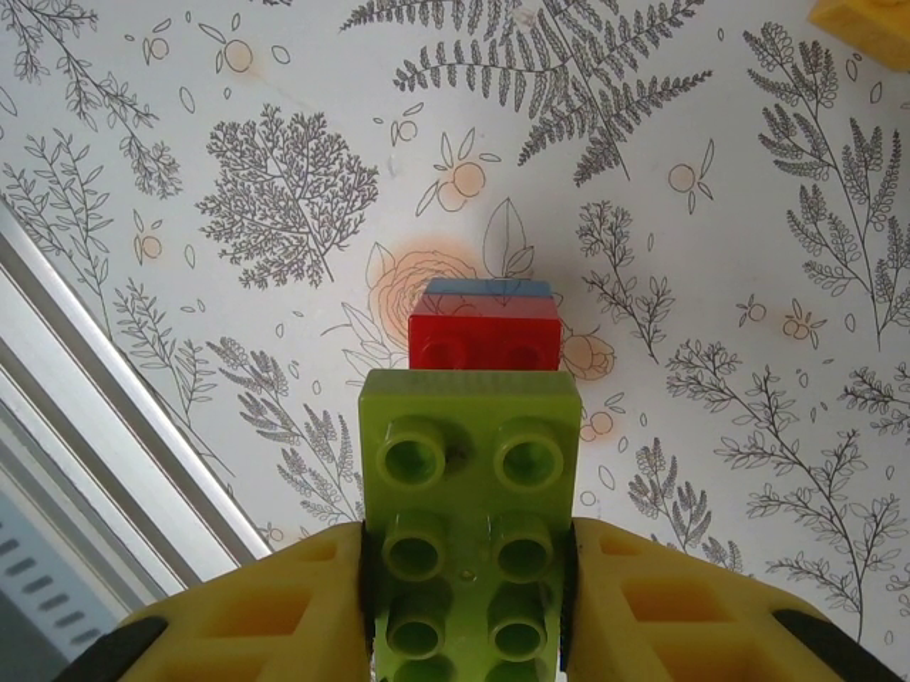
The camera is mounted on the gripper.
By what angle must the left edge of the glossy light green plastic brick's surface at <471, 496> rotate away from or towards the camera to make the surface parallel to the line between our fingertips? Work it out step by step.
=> Normal (right, down, forward): (-0.04, 0.21, -0.98)
Line between the fingertips: (1.00, -0.02, -0.01)
Result: Turn it 2° towards the camera.
